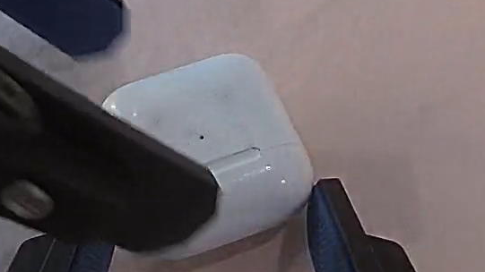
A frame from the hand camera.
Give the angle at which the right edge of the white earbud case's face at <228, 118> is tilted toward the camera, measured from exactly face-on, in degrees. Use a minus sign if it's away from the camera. -2
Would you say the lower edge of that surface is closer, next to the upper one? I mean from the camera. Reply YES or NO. YES
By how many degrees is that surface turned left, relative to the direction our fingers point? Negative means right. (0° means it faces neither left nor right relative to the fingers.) 0
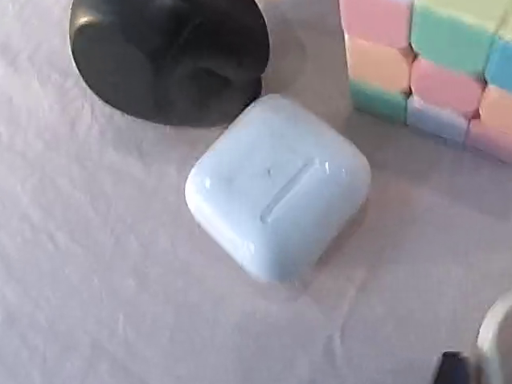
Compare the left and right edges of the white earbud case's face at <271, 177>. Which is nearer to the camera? the right edge
